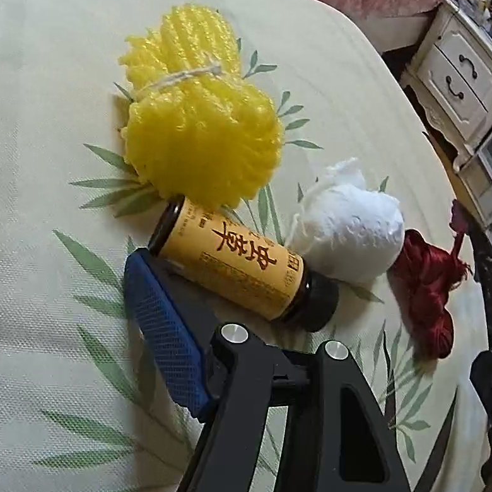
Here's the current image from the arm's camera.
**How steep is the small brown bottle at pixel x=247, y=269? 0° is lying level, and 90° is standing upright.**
2°

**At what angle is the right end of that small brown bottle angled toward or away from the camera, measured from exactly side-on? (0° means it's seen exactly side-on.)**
21° away from the camera

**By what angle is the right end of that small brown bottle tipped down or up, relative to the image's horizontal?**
29° down

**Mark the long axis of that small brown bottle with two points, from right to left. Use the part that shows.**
x=331, y=317 and x=159, y=220

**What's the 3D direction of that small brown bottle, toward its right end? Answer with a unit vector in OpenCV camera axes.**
x=0.83, y=0.46, z=0.31

